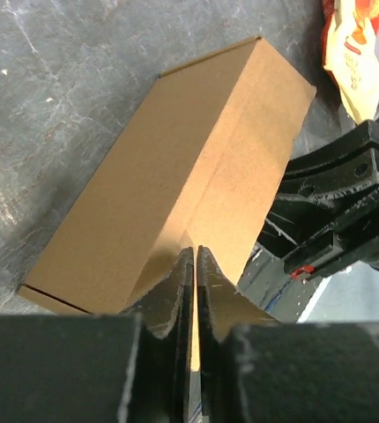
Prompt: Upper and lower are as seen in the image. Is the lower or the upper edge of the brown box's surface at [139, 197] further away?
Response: Upper

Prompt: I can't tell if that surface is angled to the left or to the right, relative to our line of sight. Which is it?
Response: Left

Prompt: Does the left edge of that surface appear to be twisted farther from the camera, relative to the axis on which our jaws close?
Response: Yep

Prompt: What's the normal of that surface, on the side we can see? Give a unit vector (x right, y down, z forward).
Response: x=-0.57, y=-0.56, z=-0.60

